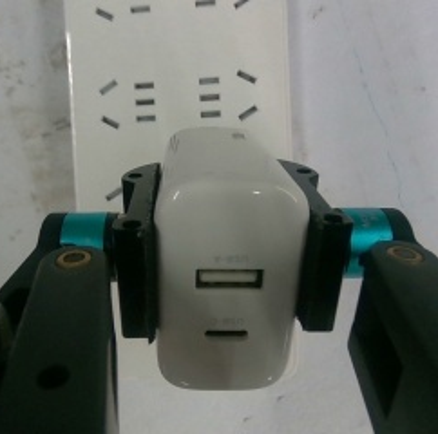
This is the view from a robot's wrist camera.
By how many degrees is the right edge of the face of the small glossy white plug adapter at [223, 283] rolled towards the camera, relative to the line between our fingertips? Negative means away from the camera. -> 1
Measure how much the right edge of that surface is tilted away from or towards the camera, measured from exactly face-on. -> Away from the camera by 5°
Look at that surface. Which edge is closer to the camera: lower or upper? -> The upper edge
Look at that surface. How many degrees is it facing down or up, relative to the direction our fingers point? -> Down by 1°
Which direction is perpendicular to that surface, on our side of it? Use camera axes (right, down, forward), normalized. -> [0.08, 0.33, -0.94]
